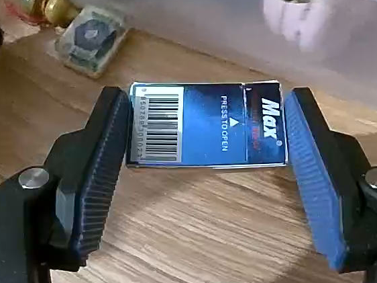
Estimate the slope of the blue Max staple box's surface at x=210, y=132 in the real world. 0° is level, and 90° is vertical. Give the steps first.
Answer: Normal (right, down, forward): [0.01, -0.27, -0.96]
Up: [-0.07, -0.43, -0.90]
Result: 11 degrees
